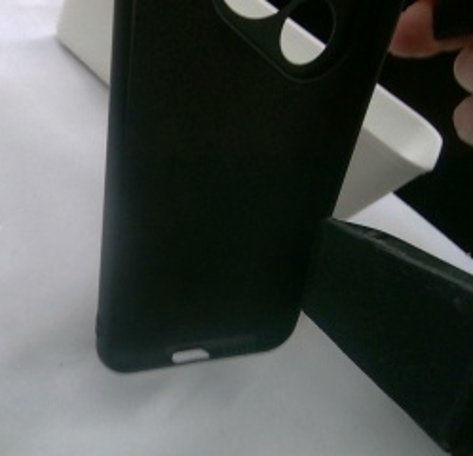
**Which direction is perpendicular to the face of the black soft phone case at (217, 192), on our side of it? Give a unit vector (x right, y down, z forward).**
[0.45, 0.43, -0.79]

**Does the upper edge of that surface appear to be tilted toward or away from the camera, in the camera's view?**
Toward the camera.

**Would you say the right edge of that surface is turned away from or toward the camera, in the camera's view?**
Away from the camera.

